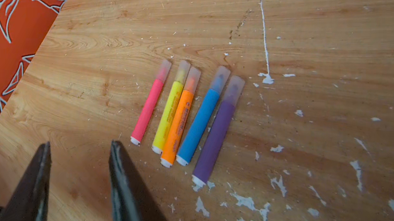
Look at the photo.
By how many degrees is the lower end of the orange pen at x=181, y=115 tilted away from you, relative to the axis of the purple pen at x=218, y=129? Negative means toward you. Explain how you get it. Ends: lower x=165, y=166; upper x=196, y=67
Axis, upper to lower (right, down, forward): (-0.32, 0.90, -0.30)
Other ends: lower x=197, y=185; upper x=239, y=76
Other axis, upper to lower: (-0.42, 0.87, -0.26)
Result: -3
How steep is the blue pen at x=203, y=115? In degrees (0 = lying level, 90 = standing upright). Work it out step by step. Ends: lower x=180, y=164; upper x=225, y=67
Axis, upper to lower (right, down, forward): (-0.45, 0.86, -0.24)
Up: (-0.25, -0.37, -0.89)
Result: 1°
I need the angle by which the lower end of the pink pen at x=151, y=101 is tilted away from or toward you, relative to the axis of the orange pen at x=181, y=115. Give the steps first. Ends: lower x=134, y=144; upper x=167, y=60
Axis, upper to lower (right, down, forward): (-0.35, 0.90, -0.27)
Other ends: lower x=165, y=166; upper x=196, y=67
Other axis, upper to lower: (-0.32, 0.90, -0.30)
Result: 2° away
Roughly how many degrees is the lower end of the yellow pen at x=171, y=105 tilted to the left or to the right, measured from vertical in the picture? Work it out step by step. Ends: lower x=156, y=152; upper x=185, y=61
Result: 18° left
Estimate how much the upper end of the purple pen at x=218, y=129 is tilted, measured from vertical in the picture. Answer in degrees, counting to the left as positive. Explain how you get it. Ends: upper x=239, y=76; lower x=197, y=185
Result: -21
